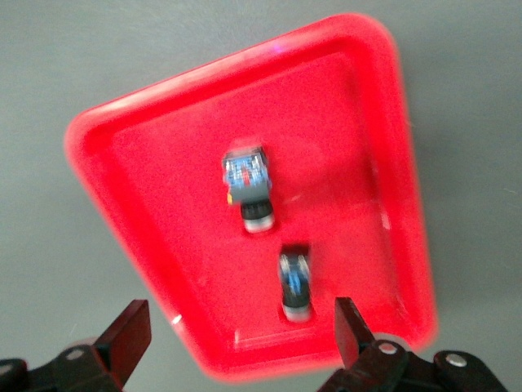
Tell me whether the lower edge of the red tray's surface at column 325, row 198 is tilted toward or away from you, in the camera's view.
Away.
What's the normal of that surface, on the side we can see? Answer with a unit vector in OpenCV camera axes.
x=-0.07, y=0.43, z=-0.90
